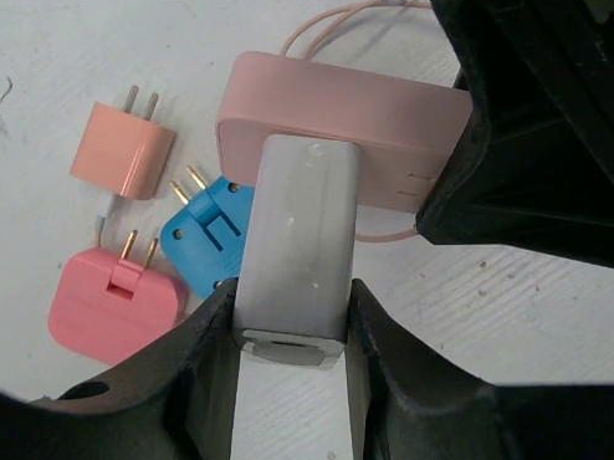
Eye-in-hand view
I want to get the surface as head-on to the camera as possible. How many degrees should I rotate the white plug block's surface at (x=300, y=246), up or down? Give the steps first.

Normal (right, down, forward): (0.02, -0.39, -0.92)
Result: Turn it 21 deg down.

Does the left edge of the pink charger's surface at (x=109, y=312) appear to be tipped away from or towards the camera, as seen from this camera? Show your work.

Normal (right, down, forward): (-0.07, 0.11, -0.99)
Result: Away.

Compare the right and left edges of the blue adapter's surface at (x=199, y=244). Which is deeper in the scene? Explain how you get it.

Normal (right, down, forward): (-0.11, -0.01, -0.99)
Result: Left.

